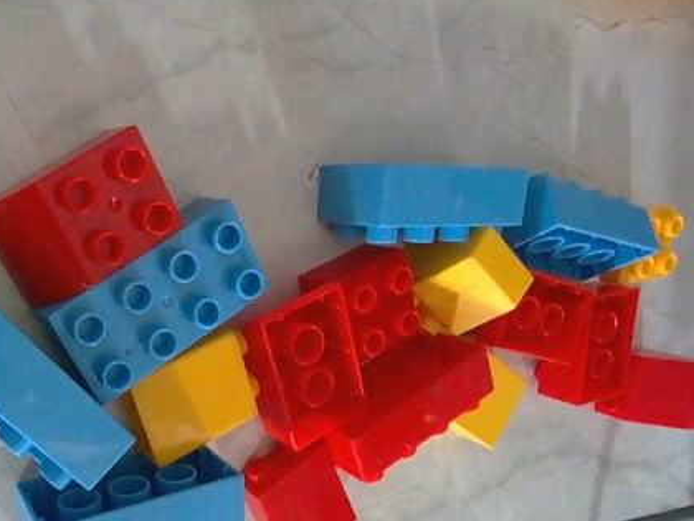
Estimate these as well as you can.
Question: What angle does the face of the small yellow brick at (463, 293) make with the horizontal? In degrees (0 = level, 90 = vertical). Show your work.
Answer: Normal (right, down, forward): (0.07, 0.64, -0.76)
Up: (0.64, 0.12, -0.76)
Result: 45 degrees

